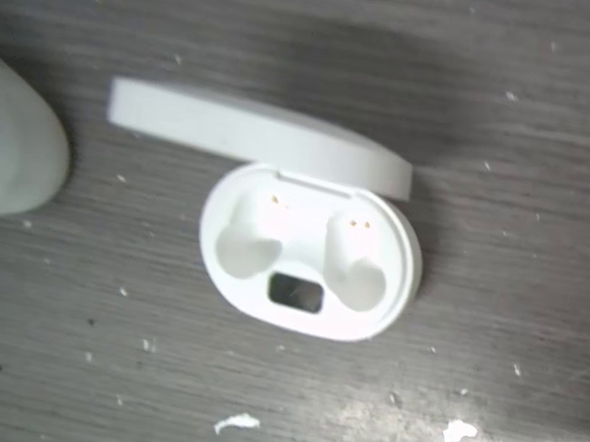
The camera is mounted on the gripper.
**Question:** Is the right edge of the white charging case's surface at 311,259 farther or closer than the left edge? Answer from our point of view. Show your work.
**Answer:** Normal (right, down, forward): [-0.57, 0.05, -0.82]
Result: closer

